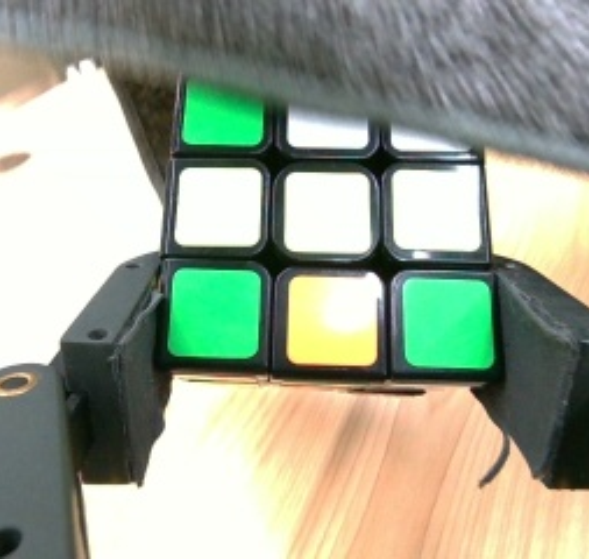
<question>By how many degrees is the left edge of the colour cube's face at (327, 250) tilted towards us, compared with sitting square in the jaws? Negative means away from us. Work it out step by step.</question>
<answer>Normal (right, down, forward): (0.00, -0.22, -0.97)
Line between the fingertips: (1.00, 0.00, 0.05)
Result: -3</answer>
